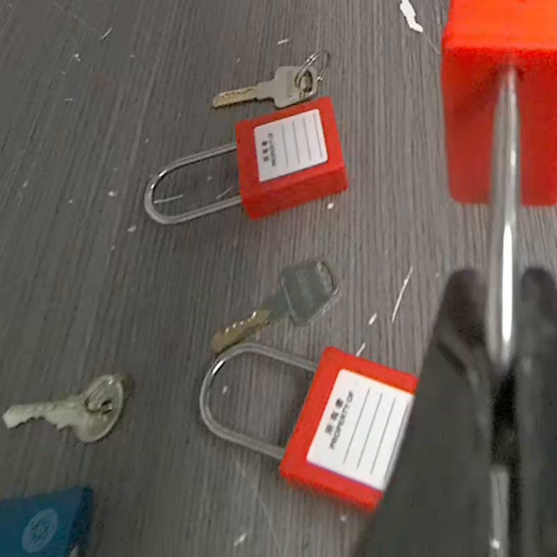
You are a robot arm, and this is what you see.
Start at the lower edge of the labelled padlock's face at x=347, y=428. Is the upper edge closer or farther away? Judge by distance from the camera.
Farther away.
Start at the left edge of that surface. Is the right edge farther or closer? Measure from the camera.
Closer.
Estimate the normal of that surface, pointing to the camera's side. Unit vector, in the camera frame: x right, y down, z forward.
[-0.23, -0.38, -0.89]
